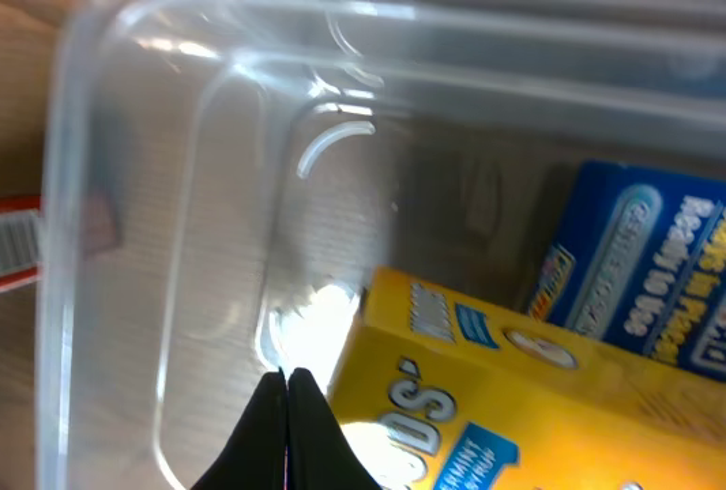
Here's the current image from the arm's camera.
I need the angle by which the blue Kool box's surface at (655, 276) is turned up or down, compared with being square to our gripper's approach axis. Up by 8°.
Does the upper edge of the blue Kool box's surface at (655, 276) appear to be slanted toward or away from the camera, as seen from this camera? Toward.
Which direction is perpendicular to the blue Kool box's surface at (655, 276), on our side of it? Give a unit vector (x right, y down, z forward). [-0.11, 0.28, -0.95]
